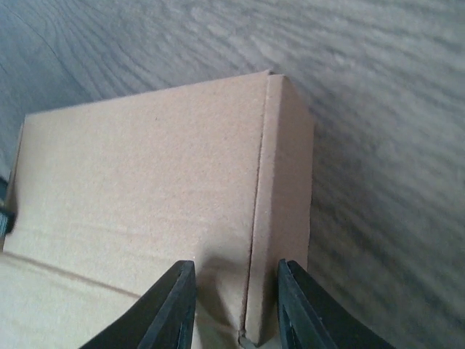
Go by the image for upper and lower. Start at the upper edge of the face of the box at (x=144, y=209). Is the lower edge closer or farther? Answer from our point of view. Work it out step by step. Normal (right, down, forward): x=-0.50, y=-0.20, z=-0.84
Result: closer
